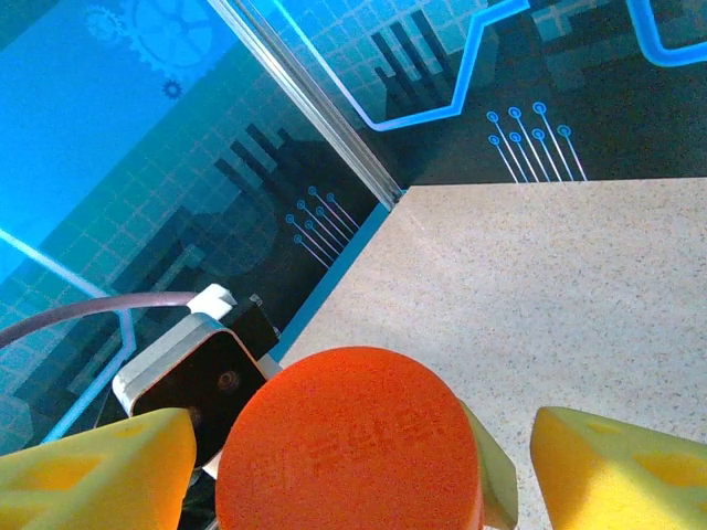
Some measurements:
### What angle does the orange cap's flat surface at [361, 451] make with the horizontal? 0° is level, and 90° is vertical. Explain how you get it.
Normal (right, down, forward): [-0.18, -0.73, -0.66]
Up: [-0.62, -0.61, -0.49]
Result: 28°.

